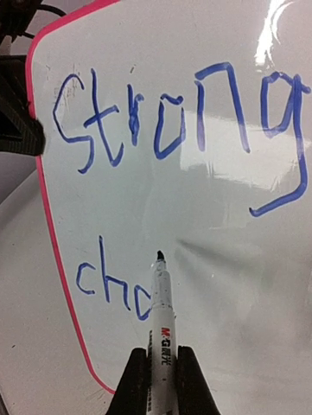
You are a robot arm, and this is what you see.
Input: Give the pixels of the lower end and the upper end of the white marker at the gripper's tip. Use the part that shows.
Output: (163, 414) and (161, 251)
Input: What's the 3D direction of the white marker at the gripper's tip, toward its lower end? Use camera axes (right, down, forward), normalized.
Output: (-0.01, 0.44, -0.90)
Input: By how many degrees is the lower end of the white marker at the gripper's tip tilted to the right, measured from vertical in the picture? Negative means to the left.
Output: 0
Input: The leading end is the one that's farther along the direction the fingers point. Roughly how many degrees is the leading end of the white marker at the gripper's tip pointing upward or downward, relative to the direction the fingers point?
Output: 0 deg.
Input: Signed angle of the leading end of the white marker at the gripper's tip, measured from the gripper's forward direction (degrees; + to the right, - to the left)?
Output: 0
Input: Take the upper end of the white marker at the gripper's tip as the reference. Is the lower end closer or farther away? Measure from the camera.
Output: Closer.
